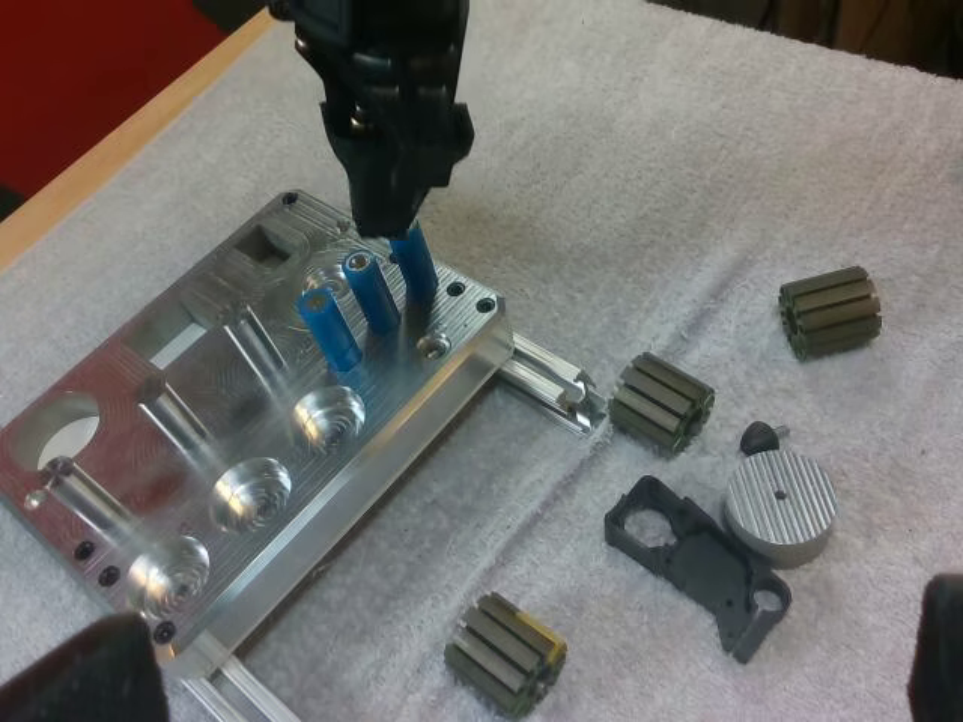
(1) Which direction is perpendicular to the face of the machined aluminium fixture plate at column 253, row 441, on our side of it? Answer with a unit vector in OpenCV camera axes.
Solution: [-0.20, -0.56, -0.80]
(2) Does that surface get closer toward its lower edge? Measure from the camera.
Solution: Yes.
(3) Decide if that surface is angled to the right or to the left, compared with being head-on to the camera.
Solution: Left.
